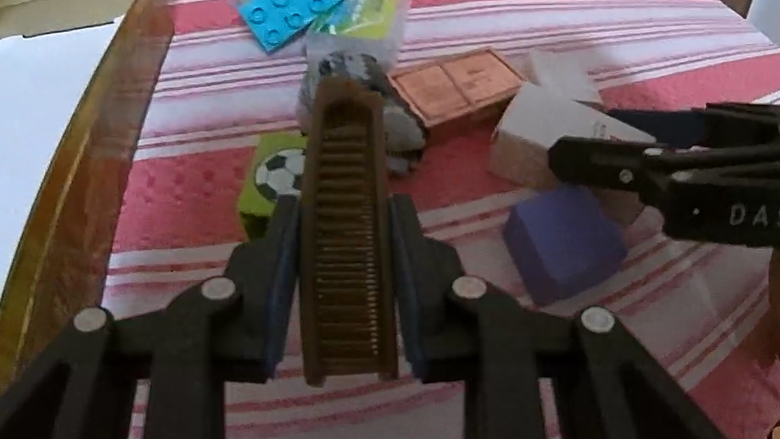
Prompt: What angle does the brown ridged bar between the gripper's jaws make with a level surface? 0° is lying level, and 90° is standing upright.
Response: 8 deg

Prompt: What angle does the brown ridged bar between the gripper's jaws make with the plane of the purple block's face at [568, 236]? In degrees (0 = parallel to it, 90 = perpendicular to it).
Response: 8 deg

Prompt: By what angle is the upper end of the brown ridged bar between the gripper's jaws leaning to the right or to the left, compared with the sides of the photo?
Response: left by 2 deg

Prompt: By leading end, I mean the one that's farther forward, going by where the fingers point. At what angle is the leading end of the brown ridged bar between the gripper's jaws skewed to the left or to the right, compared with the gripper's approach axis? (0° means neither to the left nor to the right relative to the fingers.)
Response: left by 2 deg

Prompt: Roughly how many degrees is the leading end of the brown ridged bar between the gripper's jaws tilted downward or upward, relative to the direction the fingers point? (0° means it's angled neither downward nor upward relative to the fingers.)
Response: up by 33 deg

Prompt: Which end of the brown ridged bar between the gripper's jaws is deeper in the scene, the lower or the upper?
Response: upper

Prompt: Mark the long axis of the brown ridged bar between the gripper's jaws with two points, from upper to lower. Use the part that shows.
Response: [341, 77] and [351, 385]

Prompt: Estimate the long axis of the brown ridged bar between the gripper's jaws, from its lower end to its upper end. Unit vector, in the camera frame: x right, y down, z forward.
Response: [-0.09, -0.90, 0.43]

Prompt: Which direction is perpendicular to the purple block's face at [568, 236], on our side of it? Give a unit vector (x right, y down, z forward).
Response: [0.08, -0.56, -0.82]

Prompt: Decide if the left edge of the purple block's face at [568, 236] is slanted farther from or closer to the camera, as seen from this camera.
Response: closer

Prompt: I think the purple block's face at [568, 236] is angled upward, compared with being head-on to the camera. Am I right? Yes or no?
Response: yes

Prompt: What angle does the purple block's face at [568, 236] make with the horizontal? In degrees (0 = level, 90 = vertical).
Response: 0 deg

